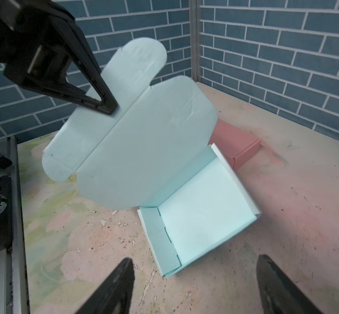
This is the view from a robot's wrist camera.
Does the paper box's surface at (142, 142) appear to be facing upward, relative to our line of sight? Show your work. Normal (right, down, forward): (0.05, 0.52, -0.86)
Result: No.
